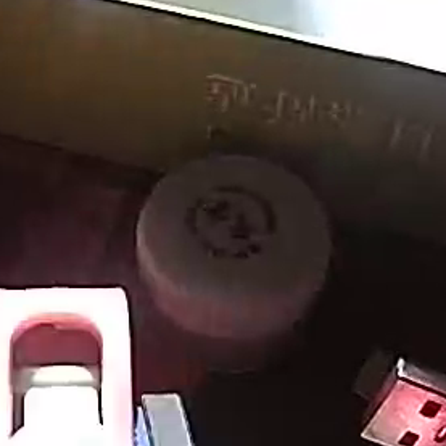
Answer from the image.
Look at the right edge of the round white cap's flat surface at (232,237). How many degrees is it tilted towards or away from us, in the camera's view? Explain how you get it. Normal (right, down, forward): x=0.05, y=-0.57, z=-0.82
Result: 4 deg away
